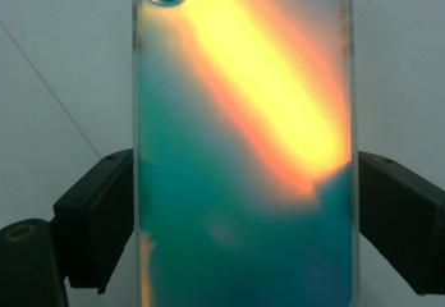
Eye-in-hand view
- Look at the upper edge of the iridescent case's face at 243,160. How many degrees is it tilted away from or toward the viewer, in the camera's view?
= away by 2°
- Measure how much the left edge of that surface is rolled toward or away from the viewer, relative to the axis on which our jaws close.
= toward by 2°
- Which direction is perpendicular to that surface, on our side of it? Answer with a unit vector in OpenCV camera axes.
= x=0.06, y=-0.06, z=-1.00
